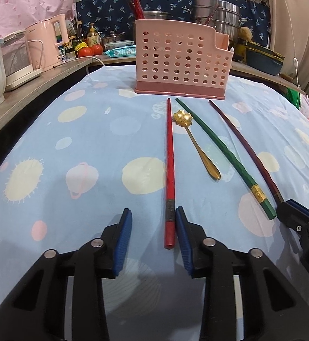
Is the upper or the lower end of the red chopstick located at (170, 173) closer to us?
The lower end
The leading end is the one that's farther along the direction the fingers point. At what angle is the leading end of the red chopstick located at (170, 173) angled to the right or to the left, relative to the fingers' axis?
To the right by 5°
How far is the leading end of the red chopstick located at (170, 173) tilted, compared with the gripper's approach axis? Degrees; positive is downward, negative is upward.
-34
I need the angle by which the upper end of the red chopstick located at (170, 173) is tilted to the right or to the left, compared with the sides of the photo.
0°
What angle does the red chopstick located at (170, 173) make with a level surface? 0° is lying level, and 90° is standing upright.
1°
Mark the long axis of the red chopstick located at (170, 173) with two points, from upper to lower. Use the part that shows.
(168, 97) and (169, 249)
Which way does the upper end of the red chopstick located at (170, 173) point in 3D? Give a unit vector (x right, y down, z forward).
(0.06, -0.75, 0.65)
